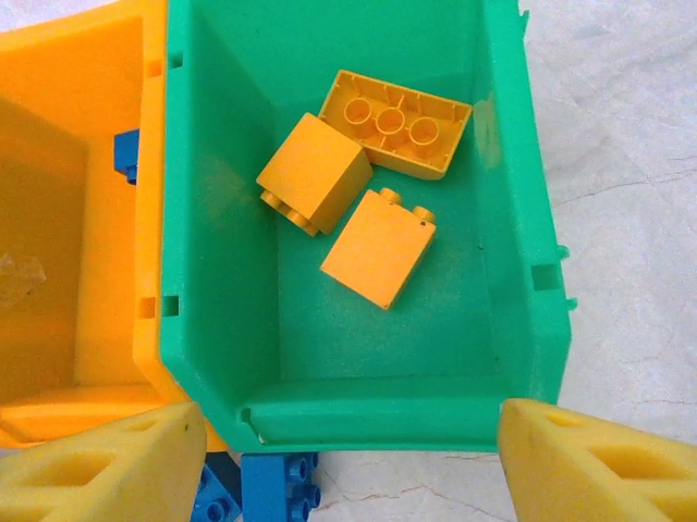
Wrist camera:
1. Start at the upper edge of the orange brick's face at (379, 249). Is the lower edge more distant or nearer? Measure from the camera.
nearer
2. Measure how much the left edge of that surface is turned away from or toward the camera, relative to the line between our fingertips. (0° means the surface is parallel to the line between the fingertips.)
10 deg away
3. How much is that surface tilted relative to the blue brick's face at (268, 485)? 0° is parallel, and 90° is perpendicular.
3 deg
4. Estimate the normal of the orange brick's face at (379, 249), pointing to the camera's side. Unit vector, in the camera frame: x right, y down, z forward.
x=-0.18, y=-0.14, z=-0.97
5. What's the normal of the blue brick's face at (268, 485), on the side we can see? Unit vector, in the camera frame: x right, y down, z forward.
x=-0.22, y=-0.16, z=-0.96
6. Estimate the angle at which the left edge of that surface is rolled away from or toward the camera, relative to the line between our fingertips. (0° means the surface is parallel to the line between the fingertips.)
13 deg away
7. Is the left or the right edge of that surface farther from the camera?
left
